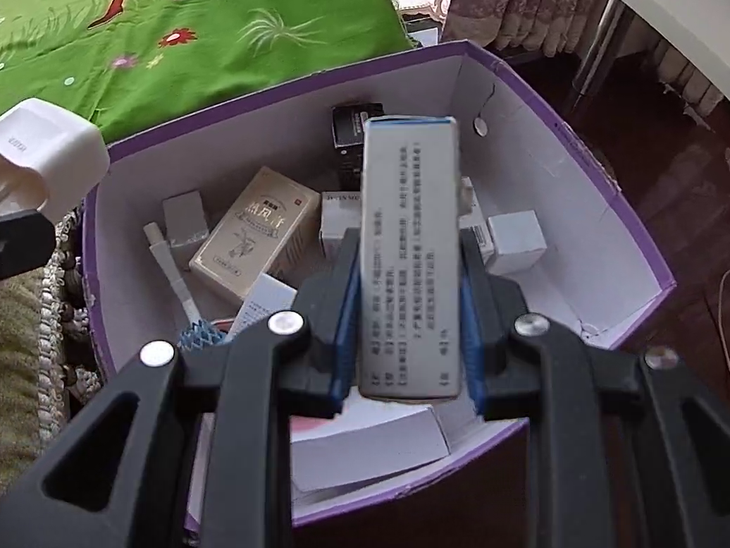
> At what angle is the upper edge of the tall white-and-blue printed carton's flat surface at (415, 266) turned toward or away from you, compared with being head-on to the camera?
Away by 8°
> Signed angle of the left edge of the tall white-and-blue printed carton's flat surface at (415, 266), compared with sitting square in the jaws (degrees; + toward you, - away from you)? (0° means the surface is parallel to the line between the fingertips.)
-3
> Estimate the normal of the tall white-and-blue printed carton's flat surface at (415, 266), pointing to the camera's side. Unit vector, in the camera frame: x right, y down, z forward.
(-0.15, -0.12, -0.98)
